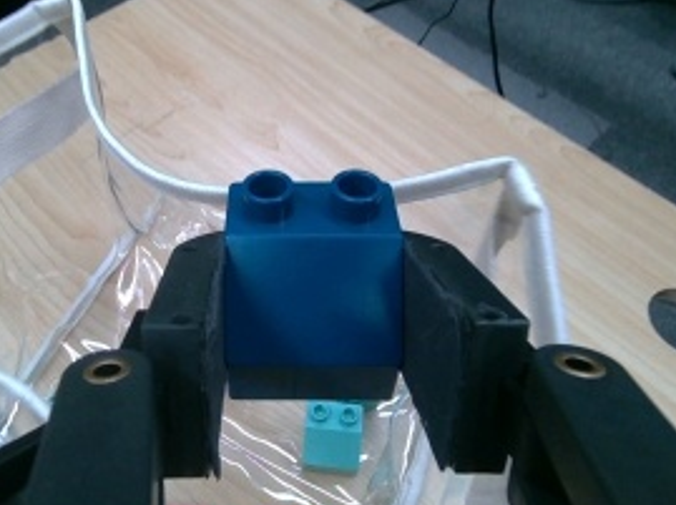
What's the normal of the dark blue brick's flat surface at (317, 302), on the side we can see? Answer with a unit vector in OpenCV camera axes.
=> (0.09, 0.14, -0.99)
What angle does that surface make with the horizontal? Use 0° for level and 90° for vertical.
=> 39°
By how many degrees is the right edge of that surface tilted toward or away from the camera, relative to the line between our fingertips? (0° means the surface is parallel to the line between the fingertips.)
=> Toward by 2°
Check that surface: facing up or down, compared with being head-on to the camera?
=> Down
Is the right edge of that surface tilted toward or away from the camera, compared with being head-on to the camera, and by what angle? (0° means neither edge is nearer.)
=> Away by 3°
